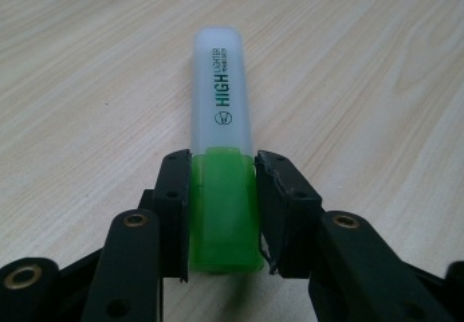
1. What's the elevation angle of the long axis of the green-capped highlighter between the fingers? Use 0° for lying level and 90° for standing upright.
3 degrees
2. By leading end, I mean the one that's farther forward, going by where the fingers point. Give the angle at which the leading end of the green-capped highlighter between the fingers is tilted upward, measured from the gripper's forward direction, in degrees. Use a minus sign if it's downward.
44
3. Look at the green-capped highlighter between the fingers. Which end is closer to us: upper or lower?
lower
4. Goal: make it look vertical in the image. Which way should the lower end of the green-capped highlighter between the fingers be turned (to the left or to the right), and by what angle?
turn it 2 degrees left
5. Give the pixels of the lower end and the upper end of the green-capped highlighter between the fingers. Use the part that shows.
(225, 271) and (218, 27)
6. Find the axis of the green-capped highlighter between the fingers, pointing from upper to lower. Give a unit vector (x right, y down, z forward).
(0.04, 0.87, -0.48)
